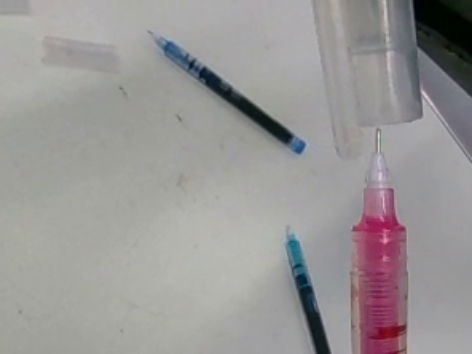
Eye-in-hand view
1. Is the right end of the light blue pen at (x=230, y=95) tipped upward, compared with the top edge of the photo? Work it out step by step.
Ends: right (x=303, y=150); left (x=148, y=33)
Result: No.
